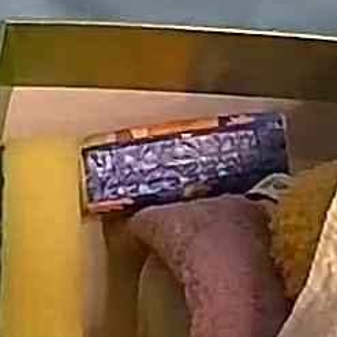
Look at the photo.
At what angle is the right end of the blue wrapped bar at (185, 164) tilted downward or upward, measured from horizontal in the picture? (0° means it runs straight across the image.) Upward by 11 deg
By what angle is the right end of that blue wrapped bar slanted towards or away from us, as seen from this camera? Away from us by 8 deg
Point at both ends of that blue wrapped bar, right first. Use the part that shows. (292, 143) and (78, 187)
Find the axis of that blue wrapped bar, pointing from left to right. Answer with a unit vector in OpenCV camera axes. x=0.97, y=-0.20, z=0.11
